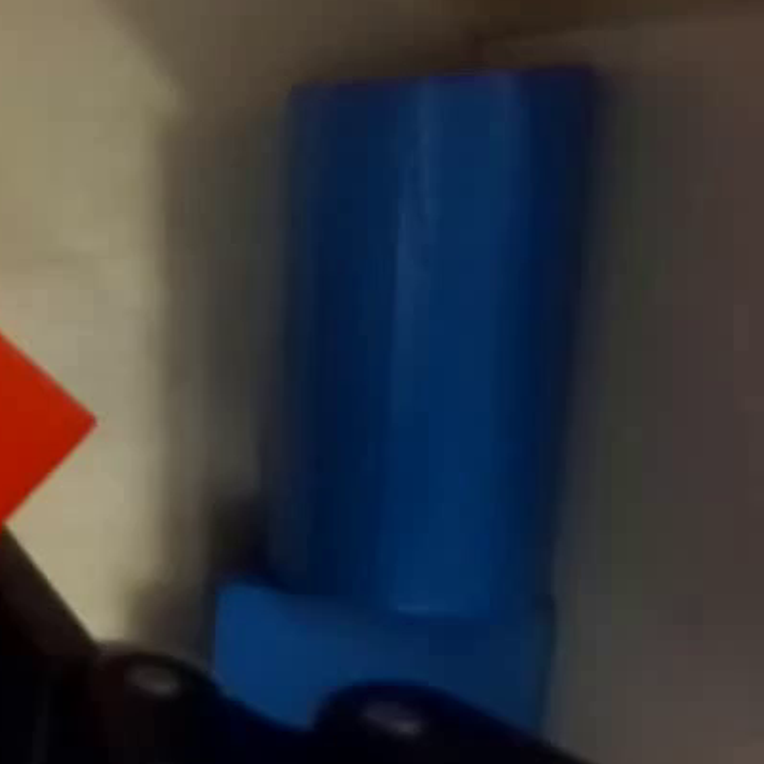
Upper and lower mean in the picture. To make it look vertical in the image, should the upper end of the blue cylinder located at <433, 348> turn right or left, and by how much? Turn it left by 3°
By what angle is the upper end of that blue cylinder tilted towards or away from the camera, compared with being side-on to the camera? Towards by 10°
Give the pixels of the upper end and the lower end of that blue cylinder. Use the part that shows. <447, 74> and <418, 614>
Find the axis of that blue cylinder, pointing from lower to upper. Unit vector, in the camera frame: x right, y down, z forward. x=0.02, y=-0.98, z=-0.19
